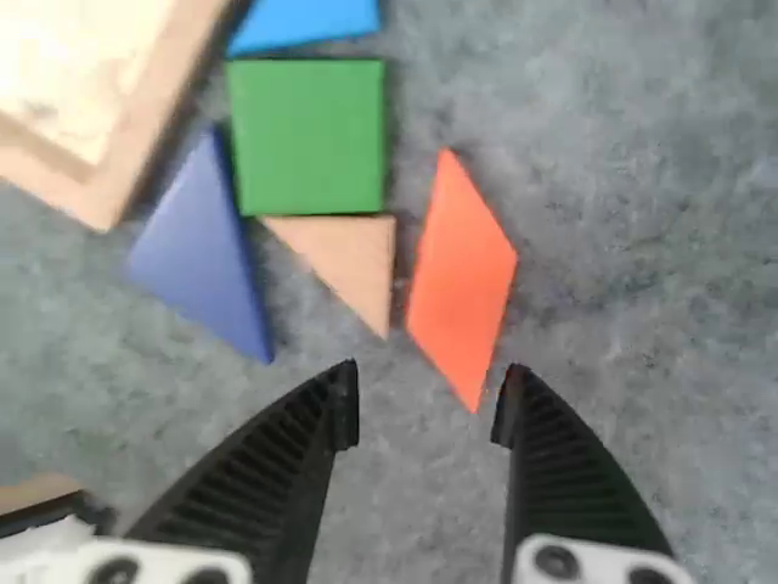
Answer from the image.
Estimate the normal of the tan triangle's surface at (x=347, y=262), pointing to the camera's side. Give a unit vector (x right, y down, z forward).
x=0.05, y=0.37, z=-0.93
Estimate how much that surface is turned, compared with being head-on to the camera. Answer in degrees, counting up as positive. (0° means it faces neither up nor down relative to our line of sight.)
-18
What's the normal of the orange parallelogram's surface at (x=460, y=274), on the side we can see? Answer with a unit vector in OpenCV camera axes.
x=0.08, y=0.33, z=-0.94
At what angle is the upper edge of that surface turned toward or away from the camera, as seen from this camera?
18 degrees toward the camera
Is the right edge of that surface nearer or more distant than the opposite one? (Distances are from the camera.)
More distant
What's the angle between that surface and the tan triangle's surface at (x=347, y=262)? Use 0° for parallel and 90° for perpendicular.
3 degrees
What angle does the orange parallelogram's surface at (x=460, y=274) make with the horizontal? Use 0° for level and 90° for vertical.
5 degrees
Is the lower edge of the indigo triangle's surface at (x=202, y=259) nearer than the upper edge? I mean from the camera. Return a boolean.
False
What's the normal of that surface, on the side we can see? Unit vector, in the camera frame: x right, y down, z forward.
x=0.03, y=0.38, z=-0.92
